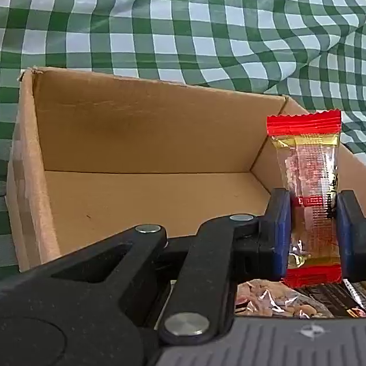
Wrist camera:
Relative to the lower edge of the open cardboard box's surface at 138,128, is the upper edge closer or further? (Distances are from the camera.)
Closer

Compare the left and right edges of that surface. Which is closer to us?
The left edge

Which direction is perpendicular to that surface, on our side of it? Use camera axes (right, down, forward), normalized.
x=0.38, y=0.67, z=-0.64

